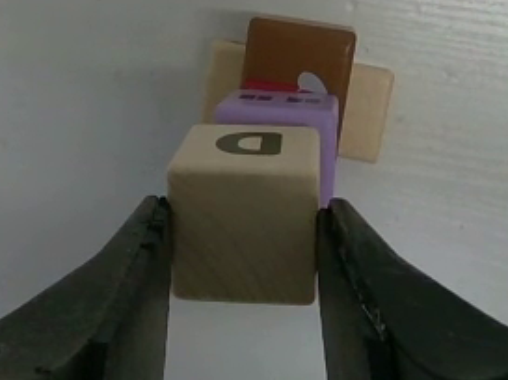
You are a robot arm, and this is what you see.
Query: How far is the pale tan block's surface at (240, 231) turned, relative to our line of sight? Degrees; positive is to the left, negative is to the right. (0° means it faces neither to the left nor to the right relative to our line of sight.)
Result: 6
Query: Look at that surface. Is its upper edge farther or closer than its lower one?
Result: closer
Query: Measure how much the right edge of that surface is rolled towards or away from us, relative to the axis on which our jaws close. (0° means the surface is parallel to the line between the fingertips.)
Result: towards us by 5°
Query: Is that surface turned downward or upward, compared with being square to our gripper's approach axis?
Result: upward
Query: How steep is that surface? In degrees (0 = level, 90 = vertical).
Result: 8°
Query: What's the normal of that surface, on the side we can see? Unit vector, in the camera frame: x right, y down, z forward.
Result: x=-0.08, y=0.40, z=-0.91
